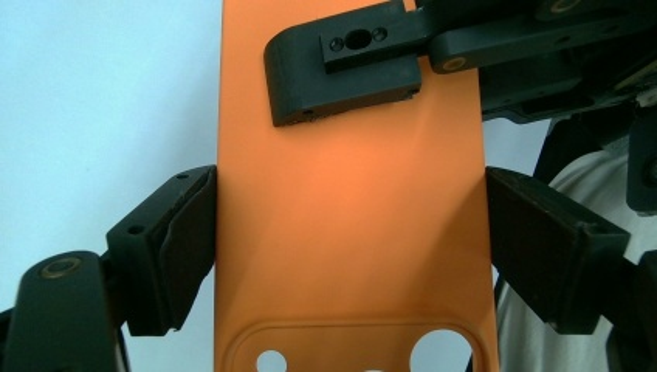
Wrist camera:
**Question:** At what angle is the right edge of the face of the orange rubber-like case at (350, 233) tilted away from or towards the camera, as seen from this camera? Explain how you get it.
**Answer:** Normal (right, down, forward): x=0.01, y=-0.14, z=-0.99
Result: Away from the camera by 4 degrees.

